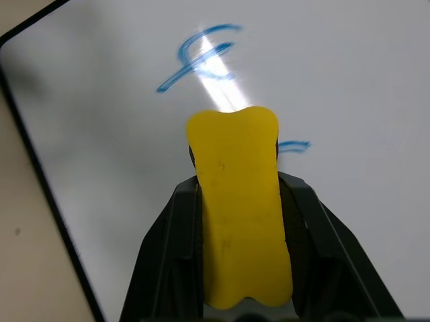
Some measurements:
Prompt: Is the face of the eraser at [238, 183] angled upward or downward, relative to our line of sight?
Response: upward

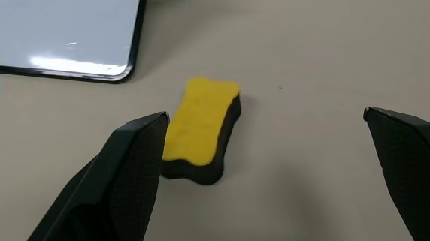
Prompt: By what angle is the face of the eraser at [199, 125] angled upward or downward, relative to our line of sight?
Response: 42° upward

